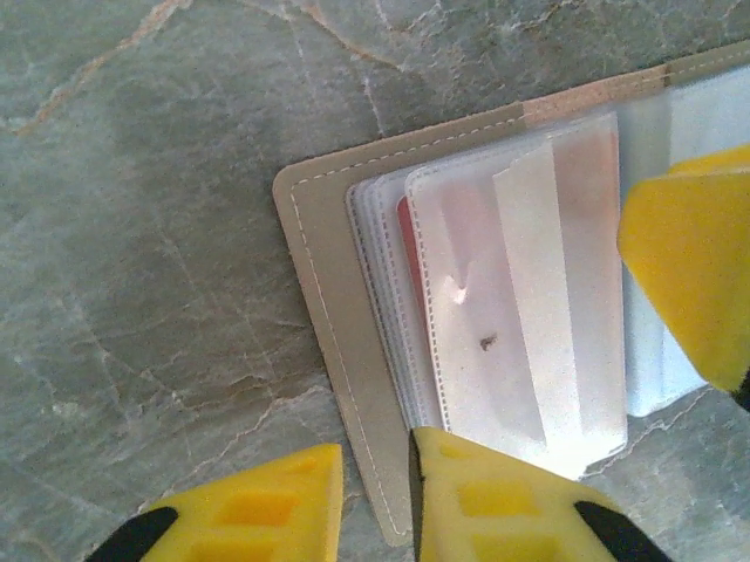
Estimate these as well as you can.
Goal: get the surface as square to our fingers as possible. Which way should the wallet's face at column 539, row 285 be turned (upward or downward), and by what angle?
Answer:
turn it 8 degrees downward
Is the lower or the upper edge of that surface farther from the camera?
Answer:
the lower edge
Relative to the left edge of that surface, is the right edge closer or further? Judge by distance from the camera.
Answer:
further
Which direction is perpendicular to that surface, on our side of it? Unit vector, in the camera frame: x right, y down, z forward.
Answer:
x=0.34, y=0.28, z=-0.90
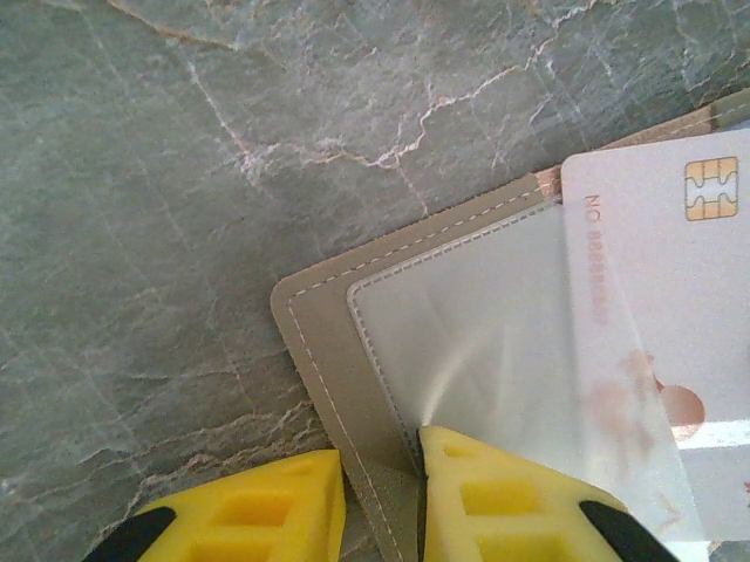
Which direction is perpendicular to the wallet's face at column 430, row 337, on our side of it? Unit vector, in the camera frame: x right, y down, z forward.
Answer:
x=0.17, y=0.07, z=-0.98
